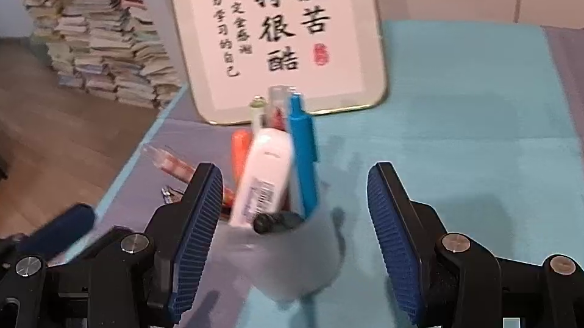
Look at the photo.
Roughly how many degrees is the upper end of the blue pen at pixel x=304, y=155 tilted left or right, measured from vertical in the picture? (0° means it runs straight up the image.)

7 degrees left

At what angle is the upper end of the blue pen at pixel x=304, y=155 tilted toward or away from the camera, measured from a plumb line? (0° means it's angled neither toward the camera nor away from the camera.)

24 degrees away

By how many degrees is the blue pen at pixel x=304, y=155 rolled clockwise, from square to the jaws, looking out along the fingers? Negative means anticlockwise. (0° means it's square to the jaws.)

-7

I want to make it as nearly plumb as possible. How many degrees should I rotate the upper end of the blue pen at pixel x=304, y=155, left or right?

turn it 10 degrees left

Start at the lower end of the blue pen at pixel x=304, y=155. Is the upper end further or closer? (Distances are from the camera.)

closer

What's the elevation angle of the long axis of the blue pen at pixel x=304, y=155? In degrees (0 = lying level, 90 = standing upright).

64 degrees

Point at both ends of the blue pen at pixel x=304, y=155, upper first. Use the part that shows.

x=296, y=93 and x=312, y=217

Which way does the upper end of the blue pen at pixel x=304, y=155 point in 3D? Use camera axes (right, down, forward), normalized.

x=-0.12, y=-0.88, z=-0.46

